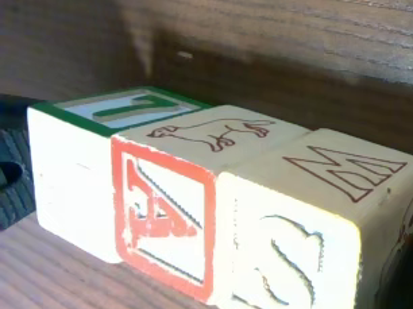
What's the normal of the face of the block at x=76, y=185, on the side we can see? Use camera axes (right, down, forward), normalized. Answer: x=-0.75, y=0.25, z=-0.61
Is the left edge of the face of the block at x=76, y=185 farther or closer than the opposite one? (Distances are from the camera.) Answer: Farther.
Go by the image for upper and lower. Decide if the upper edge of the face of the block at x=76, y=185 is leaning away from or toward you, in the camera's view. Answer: Toward.
